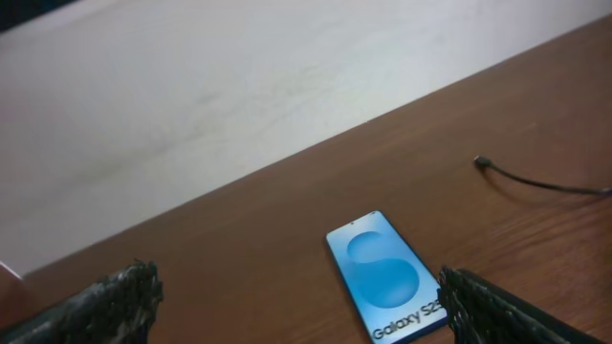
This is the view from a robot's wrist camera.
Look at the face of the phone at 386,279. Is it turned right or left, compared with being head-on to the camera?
left
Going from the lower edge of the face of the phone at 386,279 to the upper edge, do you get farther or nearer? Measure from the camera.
farther
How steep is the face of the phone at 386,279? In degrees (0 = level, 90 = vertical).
0 degrees
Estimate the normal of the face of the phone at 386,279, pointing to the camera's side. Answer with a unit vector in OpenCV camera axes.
(-0.37, -0.82, -0.44)
